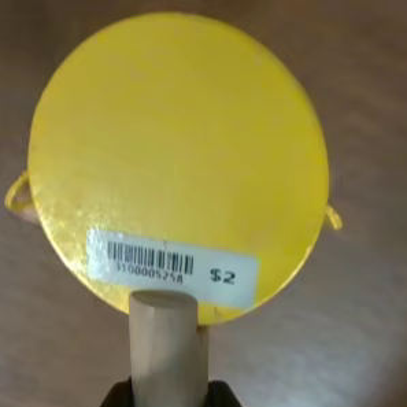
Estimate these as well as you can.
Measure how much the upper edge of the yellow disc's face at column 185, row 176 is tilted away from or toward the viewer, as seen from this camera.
Toward the viewer by 7°.
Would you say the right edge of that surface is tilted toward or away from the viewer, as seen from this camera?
Toward the viewer.
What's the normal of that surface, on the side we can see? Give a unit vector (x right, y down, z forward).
(-0.15, 0.17, -0.97)
